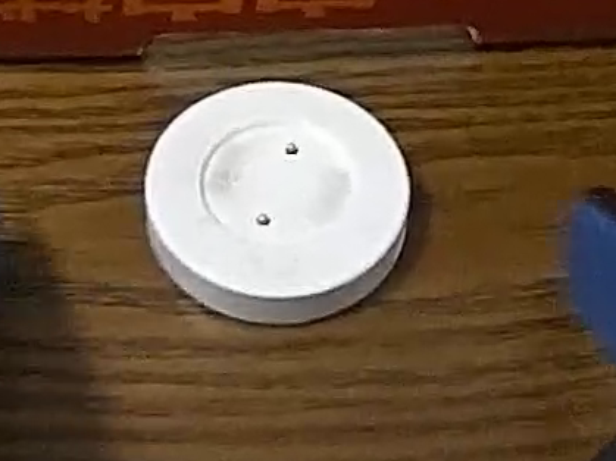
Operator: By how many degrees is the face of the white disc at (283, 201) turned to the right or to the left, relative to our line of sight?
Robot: 2° right
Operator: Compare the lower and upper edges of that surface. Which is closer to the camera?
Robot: Lower
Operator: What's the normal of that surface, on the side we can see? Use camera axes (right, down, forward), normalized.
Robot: (0.05, -0.51, -0.86)
